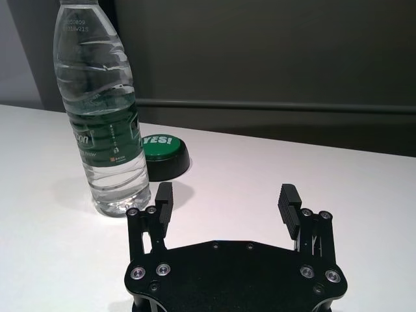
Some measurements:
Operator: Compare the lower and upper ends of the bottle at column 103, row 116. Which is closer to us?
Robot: the upper end
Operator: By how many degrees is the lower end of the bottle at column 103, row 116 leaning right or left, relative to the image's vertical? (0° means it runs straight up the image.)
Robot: right by 13°
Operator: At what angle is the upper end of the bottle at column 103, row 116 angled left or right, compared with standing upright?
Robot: 0°
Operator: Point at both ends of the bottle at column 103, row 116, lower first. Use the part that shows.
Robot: column 126, row 214 and column 76, row 0
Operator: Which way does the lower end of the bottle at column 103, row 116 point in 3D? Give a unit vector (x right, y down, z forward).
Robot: [0.02, 0.87, 0.49]
